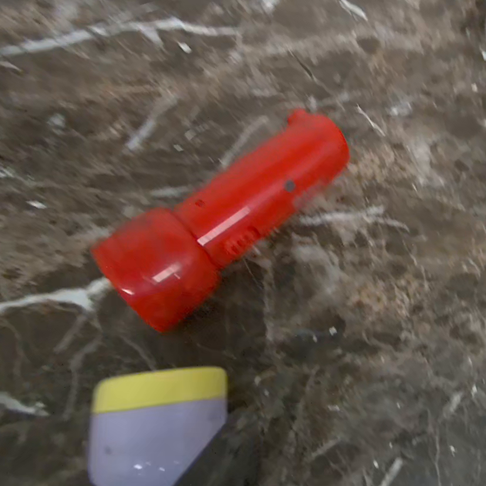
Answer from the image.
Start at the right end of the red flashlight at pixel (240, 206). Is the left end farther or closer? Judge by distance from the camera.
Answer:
Closer
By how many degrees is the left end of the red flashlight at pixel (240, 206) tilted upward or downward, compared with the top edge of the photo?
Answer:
39° down
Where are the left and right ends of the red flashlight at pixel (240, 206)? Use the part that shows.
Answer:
(125, 300) and (338, 127)
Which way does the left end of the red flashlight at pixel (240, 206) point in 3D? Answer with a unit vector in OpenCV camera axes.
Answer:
x=-0.75, y=0.64, z=-0.17
